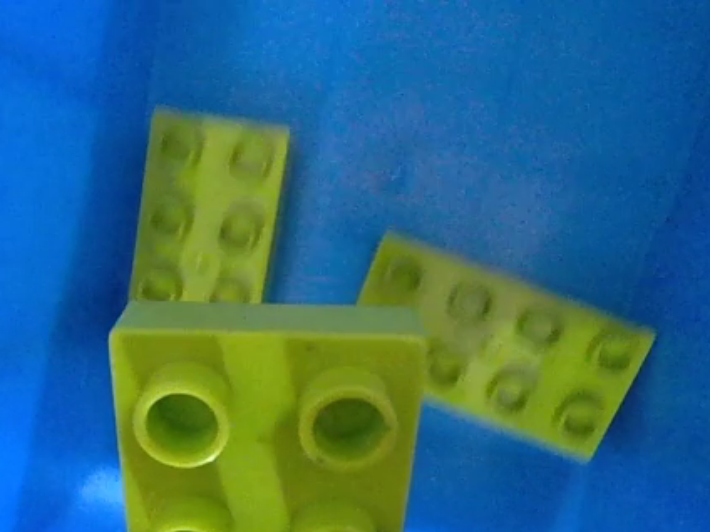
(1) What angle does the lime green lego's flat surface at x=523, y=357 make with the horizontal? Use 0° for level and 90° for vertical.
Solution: 2 deg.
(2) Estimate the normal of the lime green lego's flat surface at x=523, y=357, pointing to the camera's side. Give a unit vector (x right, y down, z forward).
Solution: (0.03, 0.01, -1.00)
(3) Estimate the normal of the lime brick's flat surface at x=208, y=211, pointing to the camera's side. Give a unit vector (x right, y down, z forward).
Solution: (0.06, 0.00, -1.00)
